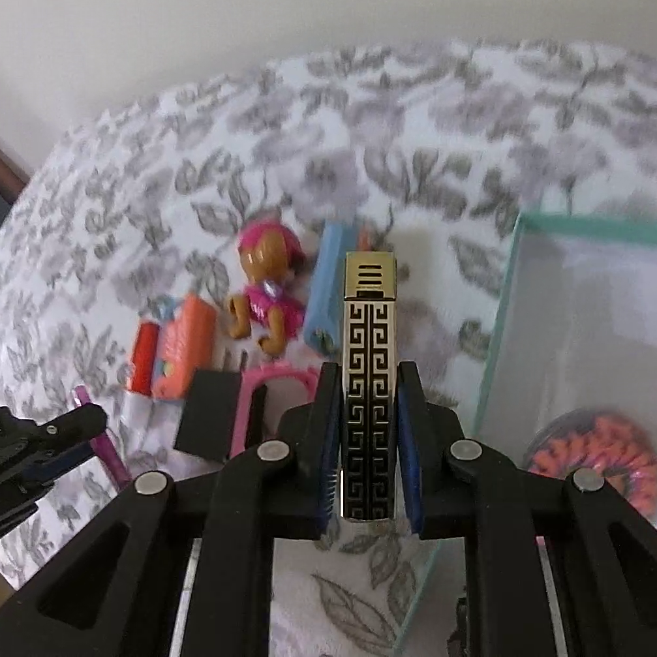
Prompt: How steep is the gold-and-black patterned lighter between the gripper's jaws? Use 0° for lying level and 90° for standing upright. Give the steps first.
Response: Ends: lower (365,520); upper (371,251)
Axis, upper to lower (right, down, forward): x=-0.05, y=0.98, z=-0.21
Up: x=-0.38, y=-0.36, z=-0.85
Result: 9°.

